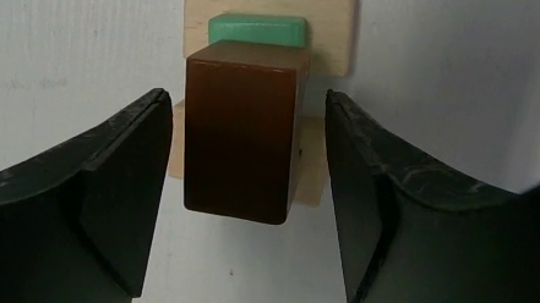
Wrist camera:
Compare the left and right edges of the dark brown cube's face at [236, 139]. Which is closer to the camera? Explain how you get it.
Normal (right, down, forward): x=-0.19, y=0.39, z=-0.90
Result: the right edge

